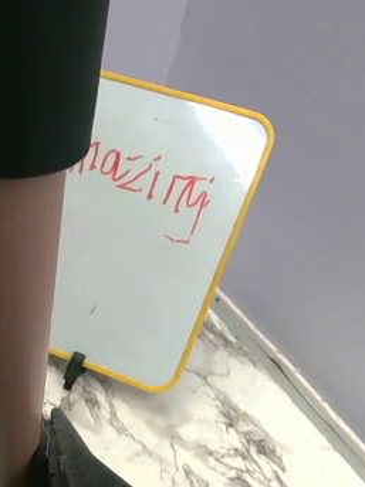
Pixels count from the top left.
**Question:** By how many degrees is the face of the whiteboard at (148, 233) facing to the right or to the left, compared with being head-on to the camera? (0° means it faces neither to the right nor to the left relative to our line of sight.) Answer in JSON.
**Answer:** {"direction": "left", "degrees": 4}

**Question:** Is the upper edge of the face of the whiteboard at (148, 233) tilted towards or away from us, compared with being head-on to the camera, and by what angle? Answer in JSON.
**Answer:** {"direction": "away", "degrees": 6}

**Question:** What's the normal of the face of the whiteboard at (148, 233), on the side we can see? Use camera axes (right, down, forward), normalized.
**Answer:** [0.00, -0.09, -1.00]

